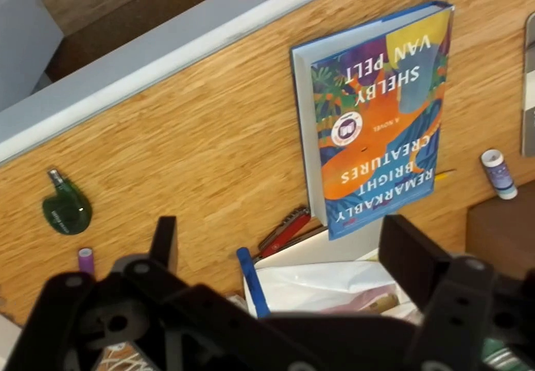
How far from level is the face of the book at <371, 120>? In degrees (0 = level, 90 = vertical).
5 degrees

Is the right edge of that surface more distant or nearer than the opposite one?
more distant

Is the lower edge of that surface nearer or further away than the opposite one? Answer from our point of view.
further away

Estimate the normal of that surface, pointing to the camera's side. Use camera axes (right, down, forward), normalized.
x=0.37, y=0.54, z=-0.76

